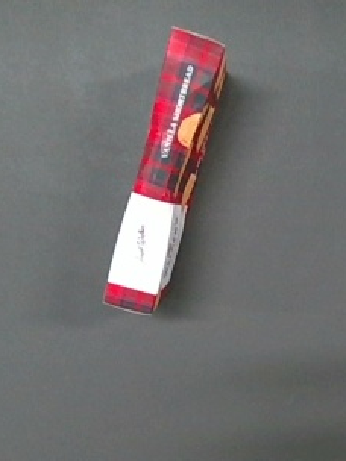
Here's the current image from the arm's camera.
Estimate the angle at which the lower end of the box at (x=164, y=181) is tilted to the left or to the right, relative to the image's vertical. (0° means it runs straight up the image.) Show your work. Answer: Ends: lower (x=129, y=311); upper (x=203, y=36)
Result: 15° to the left
